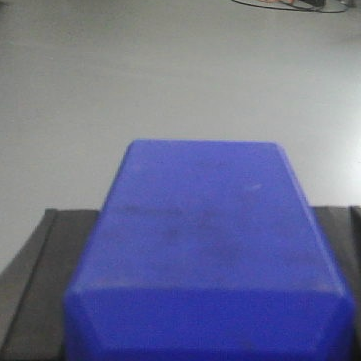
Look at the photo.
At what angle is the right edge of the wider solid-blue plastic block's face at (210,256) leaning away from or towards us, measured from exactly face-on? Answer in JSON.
{"direction": "towards", "degrees": 1}
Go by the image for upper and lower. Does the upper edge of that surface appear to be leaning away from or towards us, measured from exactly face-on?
away
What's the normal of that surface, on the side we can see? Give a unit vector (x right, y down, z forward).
x=-0.04, y=-0.86, z=-0.51
